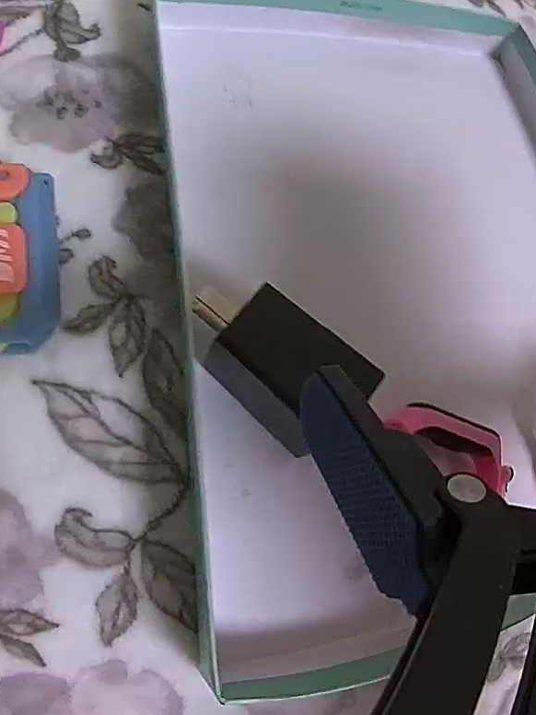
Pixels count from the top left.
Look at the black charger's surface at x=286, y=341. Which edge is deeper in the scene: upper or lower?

the upper edge

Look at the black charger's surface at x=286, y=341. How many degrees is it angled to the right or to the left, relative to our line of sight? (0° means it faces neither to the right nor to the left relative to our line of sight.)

to the right by 15°

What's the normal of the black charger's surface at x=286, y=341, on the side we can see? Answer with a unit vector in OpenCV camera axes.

x=0.22, y=-0.29, z=-0.93

